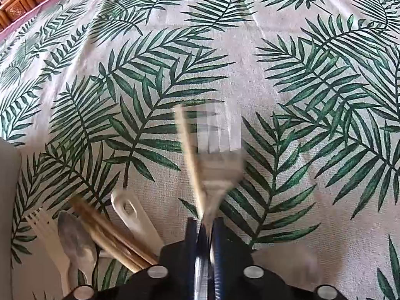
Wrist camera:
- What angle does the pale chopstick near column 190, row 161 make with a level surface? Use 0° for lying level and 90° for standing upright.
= 2°
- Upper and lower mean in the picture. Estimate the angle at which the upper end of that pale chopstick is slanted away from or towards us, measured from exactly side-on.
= Away from us by 30°
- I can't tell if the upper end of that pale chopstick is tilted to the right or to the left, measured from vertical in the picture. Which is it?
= To the left
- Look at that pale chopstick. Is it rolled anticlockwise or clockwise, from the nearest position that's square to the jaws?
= Anticlockwise
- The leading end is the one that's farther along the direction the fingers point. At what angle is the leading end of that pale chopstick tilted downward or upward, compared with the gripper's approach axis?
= Upward by 49°
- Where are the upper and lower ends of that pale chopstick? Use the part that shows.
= column 177, row 104 and column 204, row 217
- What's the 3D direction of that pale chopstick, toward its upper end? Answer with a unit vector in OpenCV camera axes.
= [-0.22, -0.84, 0.50]
